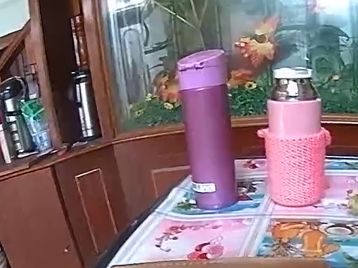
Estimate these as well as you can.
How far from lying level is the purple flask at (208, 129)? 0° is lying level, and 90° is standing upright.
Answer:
89 degrees
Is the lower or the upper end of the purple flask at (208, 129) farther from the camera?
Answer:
Lower
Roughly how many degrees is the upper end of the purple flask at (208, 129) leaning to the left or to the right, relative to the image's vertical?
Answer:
Left by 6 degrees
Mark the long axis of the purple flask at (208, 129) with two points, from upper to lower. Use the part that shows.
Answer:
(201, 50) and (217, 209)
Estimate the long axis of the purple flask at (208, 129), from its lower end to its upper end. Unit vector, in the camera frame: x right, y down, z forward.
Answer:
[-0.14, -0.98, -0.15]
